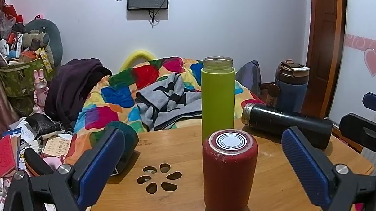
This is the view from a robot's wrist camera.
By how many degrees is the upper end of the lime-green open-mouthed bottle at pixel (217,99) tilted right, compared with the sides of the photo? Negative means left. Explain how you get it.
Ends: upper (218,56); lower (215,142)
Result: 2
